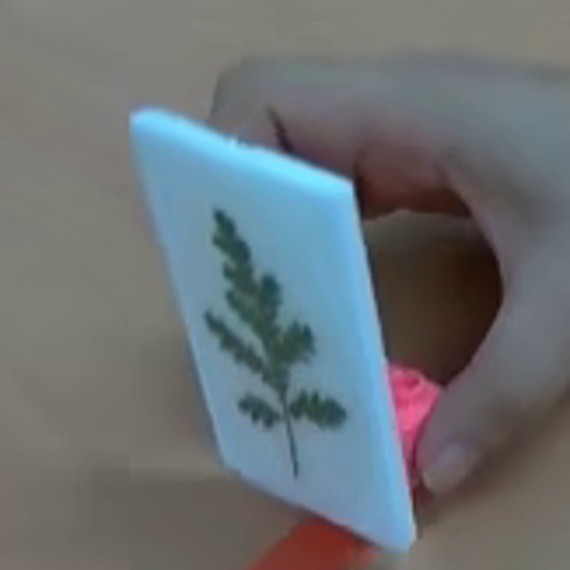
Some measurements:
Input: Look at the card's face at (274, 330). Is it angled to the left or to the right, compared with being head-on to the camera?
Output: left
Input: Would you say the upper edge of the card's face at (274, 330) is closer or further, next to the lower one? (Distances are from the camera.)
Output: closer
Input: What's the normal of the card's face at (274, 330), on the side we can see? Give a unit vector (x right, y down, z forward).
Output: x=-0.64, y=0.46, z=-0.61
